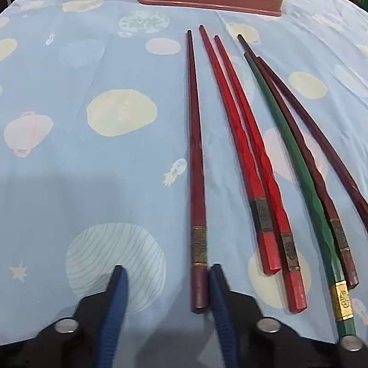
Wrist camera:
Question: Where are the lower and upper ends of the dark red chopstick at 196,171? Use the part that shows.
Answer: 199,312 and 188,30

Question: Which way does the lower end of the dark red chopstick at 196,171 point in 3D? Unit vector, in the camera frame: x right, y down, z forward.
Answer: x=0.00, y=0.84, z=-0.54

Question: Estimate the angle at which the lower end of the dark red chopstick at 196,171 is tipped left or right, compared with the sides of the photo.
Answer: 2° right

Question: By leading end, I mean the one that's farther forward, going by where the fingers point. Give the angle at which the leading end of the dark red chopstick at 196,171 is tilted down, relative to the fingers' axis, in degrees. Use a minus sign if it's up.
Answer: -45

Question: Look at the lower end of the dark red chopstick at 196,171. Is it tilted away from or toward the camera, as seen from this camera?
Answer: Toward the camera

